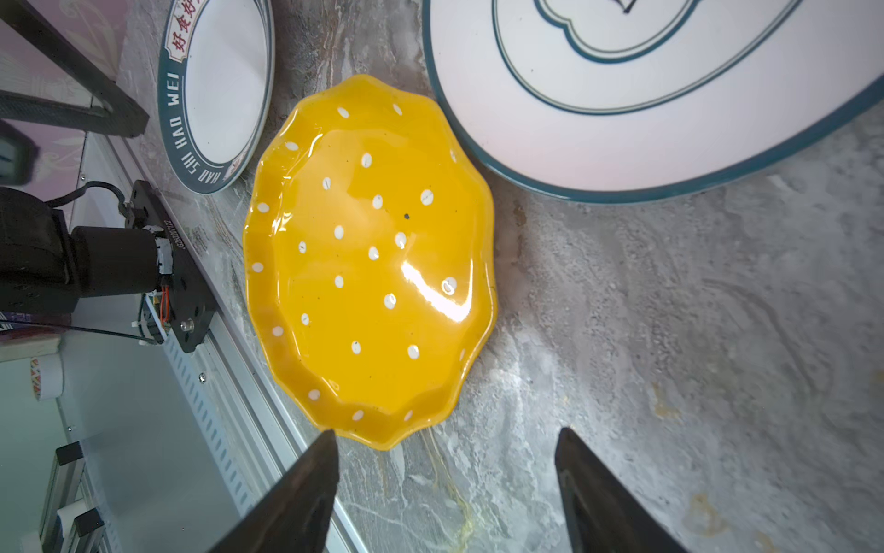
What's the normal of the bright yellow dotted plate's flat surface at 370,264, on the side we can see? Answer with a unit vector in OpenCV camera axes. x=-0.48, y=0.07, z=-0.87
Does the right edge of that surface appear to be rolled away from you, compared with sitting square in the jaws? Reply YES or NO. NO
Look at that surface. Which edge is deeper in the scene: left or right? Left
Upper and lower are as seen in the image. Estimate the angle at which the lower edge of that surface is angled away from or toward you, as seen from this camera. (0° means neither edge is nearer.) 3° away
